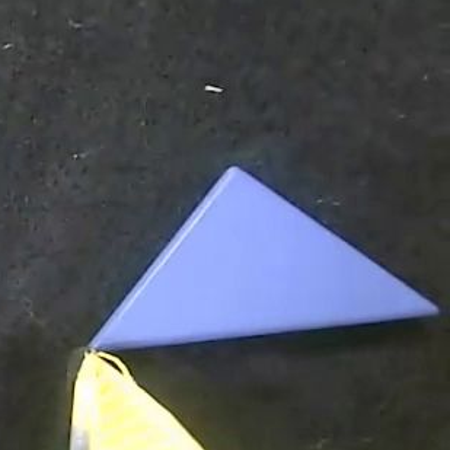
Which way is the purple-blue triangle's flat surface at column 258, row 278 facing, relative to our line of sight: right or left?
right
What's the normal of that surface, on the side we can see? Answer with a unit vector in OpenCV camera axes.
[0.22, -0.17, -0.96]
